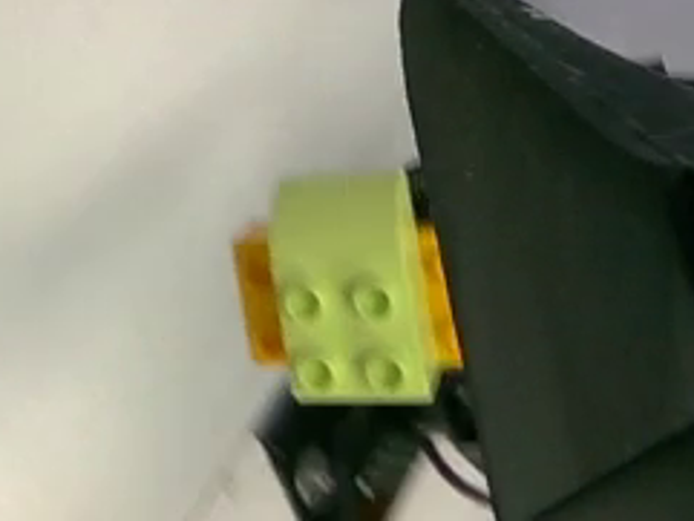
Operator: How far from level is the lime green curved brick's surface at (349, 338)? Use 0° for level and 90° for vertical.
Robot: 63 deg.
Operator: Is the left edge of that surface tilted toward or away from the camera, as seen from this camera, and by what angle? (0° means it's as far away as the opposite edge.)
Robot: 6 deg away from the camera.
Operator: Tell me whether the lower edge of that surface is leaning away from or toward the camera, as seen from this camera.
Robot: Away from the camera.
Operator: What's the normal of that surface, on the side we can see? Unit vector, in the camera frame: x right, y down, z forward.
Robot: [-0.10, 0.34, -0.94]
